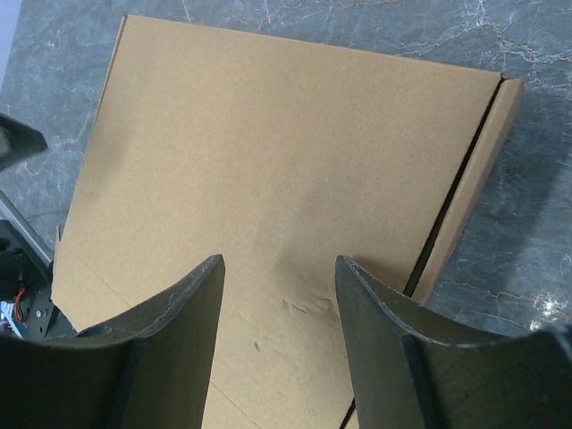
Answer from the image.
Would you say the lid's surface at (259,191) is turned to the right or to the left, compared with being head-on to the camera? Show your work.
Normal (right, down, forward): [-0.52, -0.08, -0.85]
Result: To the left.
